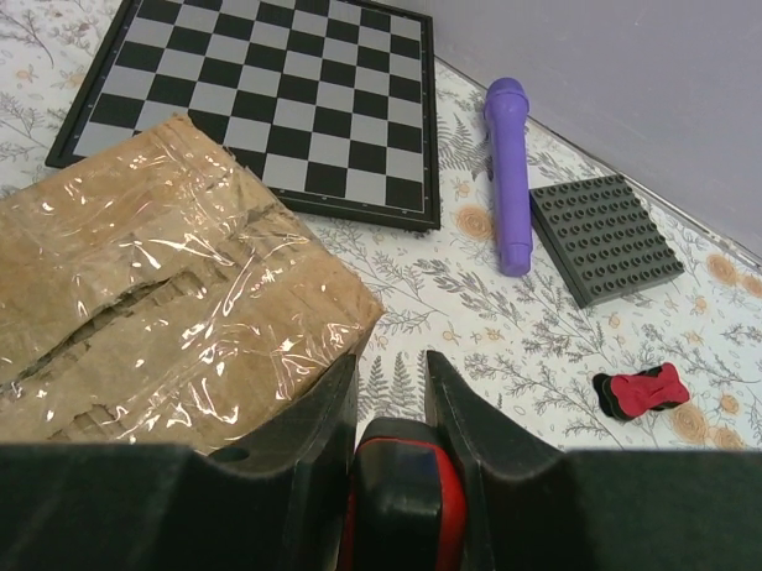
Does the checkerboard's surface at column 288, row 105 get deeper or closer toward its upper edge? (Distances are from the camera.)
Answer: deeper
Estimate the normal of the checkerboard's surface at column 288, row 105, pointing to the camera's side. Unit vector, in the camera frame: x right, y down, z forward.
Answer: (0.22, -0.48, -0.85)
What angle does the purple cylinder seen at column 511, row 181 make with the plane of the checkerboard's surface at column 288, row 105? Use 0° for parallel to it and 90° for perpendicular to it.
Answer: 4°
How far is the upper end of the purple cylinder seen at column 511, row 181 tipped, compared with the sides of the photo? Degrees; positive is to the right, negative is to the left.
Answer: -3
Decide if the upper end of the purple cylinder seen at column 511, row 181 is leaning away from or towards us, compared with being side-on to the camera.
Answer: away
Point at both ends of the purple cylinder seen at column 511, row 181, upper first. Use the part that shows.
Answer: column 505, row 78 and column 516, row 276
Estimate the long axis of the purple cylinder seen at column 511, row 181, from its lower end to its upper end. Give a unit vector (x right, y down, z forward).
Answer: (0.07, -0.89, 0.45)
